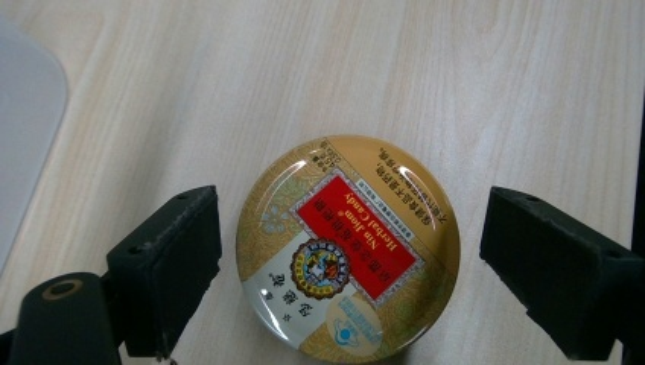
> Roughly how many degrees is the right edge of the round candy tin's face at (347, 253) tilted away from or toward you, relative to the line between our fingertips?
Away by 1°.
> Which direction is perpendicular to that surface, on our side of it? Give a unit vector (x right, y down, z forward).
(0.02, -0.17, -0.99)
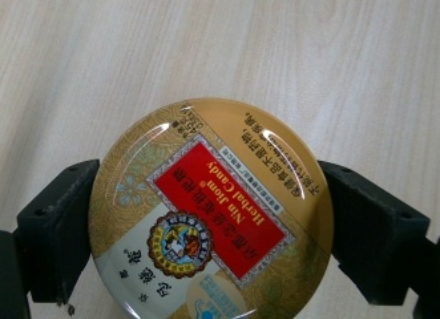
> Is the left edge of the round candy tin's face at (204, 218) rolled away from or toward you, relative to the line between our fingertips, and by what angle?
0°.
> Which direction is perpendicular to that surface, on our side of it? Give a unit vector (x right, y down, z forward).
(0.13, -0.07, -0.99)
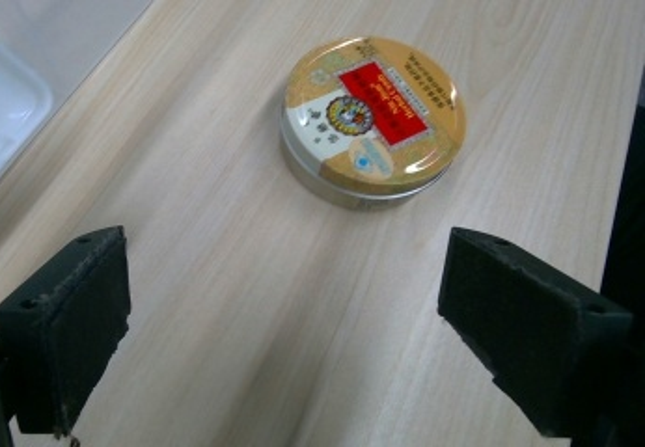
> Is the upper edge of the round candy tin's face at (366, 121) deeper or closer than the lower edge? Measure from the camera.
Deeper.
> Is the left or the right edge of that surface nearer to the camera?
Left.
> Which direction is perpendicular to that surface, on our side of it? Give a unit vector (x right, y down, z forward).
(0.21, -0.38, -0.90)
